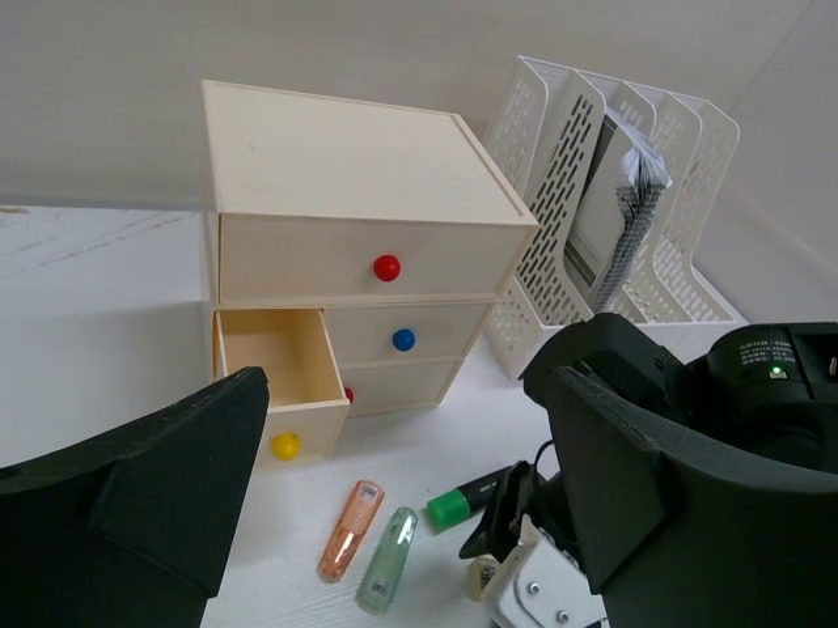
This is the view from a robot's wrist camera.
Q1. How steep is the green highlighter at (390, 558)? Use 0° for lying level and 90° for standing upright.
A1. 2 deg

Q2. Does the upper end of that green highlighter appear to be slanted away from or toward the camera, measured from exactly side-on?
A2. away

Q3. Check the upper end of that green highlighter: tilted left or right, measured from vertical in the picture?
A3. right

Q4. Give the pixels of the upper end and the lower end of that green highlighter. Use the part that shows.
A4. (409, 508) and (368, 611)

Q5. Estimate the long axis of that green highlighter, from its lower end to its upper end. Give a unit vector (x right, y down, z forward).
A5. [0.32, -0.55, 0.77]

